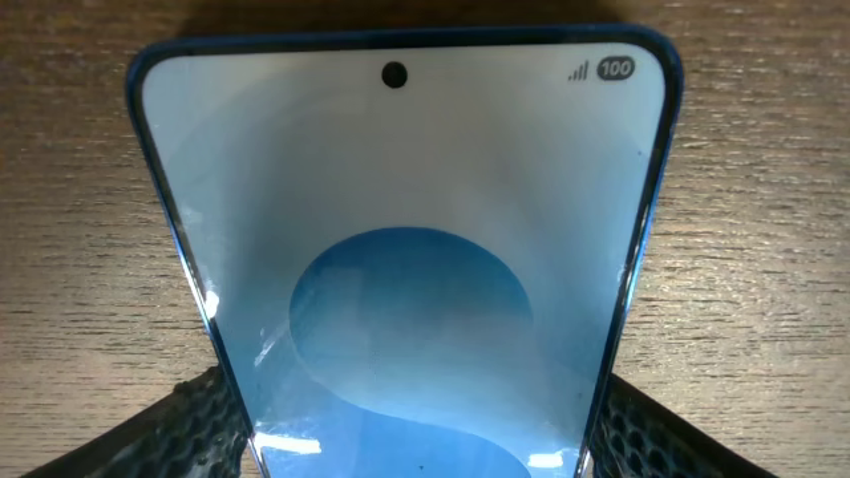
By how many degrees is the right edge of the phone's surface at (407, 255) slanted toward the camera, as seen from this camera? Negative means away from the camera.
5

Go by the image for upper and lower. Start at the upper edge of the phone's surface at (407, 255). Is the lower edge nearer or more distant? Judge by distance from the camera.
more distant

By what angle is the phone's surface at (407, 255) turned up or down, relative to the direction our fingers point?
2° down

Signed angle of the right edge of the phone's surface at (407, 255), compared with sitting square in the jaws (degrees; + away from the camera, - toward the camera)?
-2

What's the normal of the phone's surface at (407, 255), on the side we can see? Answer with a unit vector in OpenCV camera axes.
(-0.03, 0.47, -0.88)

